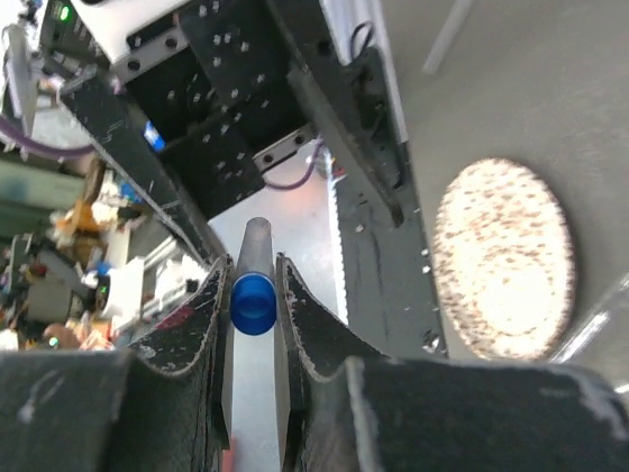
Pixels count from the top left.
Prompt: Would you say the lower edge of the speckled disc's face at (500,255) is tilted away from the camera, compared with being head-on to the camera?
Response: no

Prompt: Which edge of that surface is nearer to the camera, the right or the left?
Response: right

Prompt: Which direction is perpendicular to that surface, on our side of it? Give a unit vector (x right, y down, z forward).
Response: (-0.78, -0.16, -0.60)

